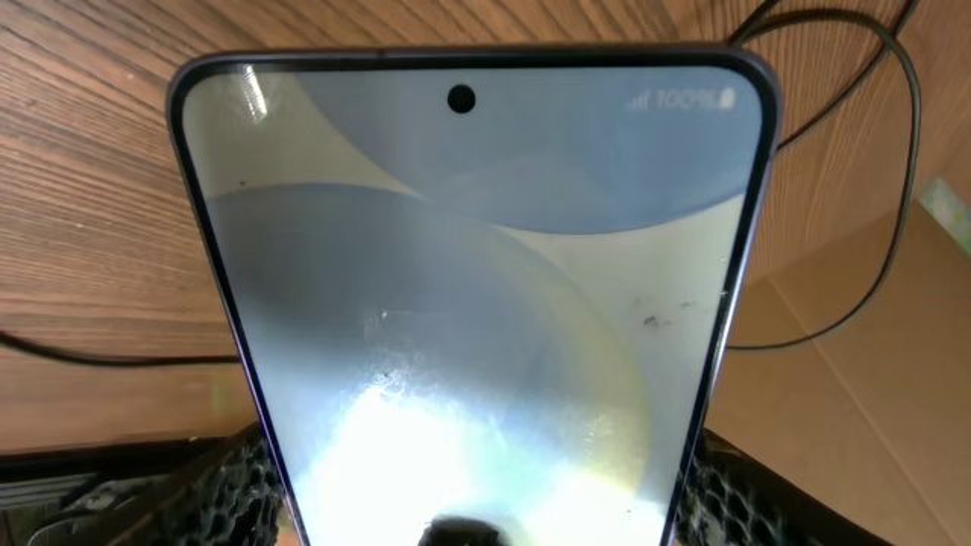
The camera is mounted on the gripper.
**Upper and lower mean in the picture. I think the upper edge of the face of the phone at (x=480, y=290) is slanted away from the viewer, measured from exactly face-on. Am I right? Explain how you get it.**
Normal (right, down, forward): x=-0.04, y=0.47, z=-0.88
Result: No.

